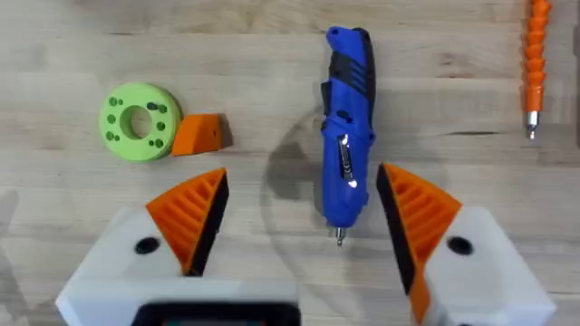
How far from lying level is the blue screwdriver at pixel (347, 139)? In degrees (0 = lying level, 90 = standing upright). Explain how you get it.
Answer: Ends: upper (356, 26); lower (339, 246)
Axis, lower to upper (right, down, forward): (0.07, -1.00, -0.05)
Up: (-0.10, 0.10, -0.99)
Result: 3 degrees
